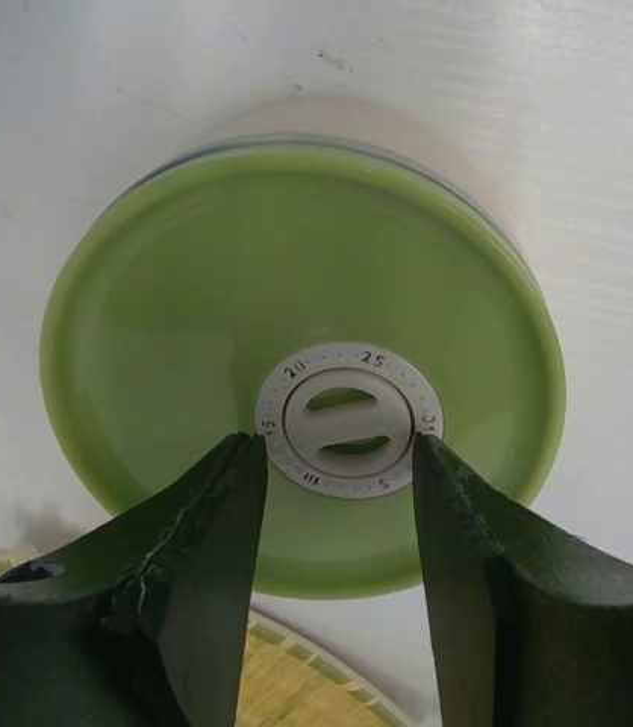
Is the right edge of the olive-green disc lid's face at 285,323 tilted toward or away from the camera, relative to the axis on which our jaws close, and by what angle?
4° toward.
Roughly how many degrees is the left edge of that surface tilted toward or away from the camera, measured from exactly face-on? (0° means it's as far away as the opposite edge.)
10° away.
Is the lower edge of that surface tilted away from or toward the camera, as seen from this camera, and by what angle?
28° away.
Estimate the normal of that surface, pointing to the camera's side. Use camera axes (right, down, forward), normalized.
x=-0.12, y=0.52, z=-0.85
